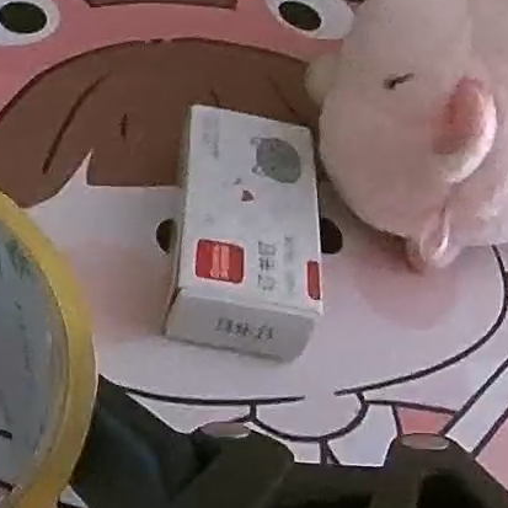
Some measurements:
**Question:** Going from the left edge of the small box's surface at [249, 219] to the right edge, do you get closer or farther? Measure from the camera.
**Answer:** Farther

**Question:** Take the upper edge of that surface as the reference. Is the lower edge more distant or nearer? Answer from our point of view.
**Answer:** Nearer

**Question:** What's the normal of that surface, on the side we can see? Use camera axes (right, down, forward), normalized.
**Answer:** x=0.30, y=-0.62, z=-0.73

